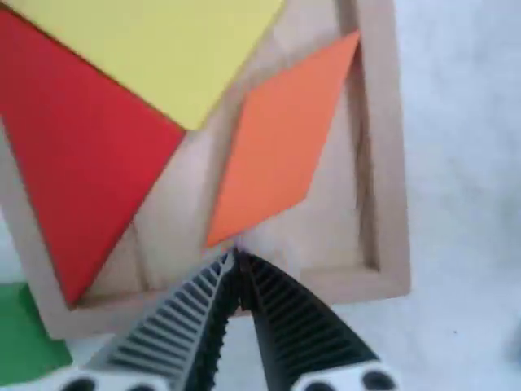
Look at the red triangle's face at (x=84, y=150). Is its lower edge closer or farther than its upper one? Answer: Farther
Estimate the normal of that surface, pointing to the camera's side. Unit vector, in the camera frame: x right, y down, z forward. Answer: [-0.01, 0.25, -0.97]
